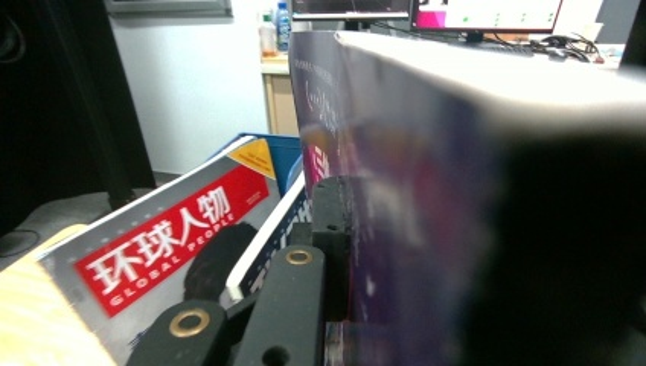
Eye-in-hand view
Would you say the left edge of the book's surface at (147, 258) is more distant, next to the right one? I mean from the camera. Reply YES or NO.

NO

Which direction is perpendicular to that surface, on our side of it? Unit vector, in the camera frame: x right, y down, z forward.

[0.79, 0.00, -0.61]

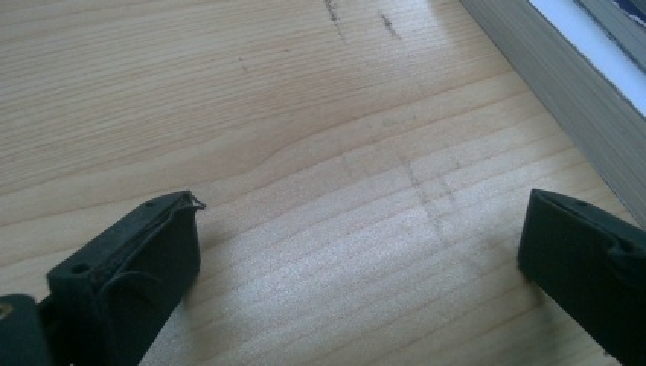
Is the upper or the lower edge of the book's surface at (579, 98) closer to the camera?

The upper edge

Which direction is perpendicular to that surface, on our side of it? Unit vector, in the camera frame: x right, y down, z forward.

[-0.94, 0.29, -0.15]

